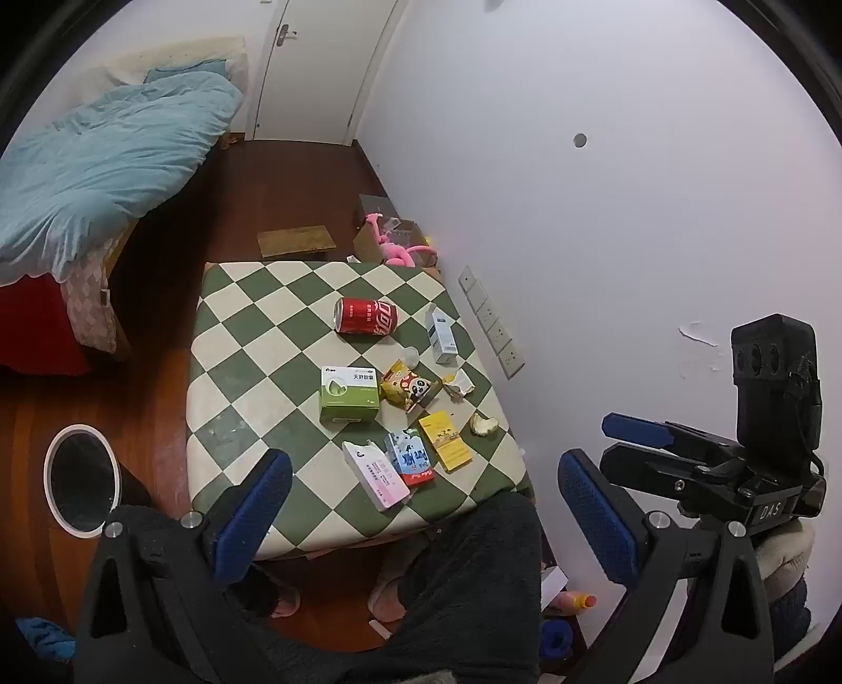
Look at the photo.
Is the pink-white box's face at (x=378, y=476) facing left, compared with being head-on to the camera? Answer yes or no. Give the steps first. Normal (right, down, forward): x=0.34, y=-0.59, z=-0.73
Result: no
